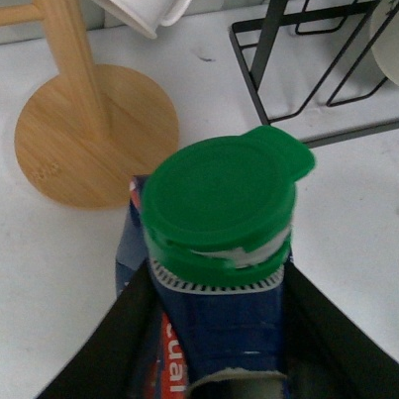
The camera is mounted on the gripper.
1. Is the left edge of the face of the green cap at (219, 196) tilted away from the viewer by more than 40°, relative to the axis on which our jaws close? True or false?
false
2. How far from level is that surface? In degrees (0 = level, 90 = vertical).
23°
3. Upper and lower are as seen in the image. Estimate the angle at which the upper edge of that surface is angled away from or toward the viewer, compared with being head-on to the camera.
34° away
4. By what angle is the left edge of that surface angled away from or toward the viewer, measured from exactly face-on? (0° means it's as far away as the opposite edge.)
12° away
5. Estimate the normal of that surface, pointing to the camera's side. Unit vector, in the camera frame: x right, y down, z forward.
(-0.22, -0.55, -0.81)
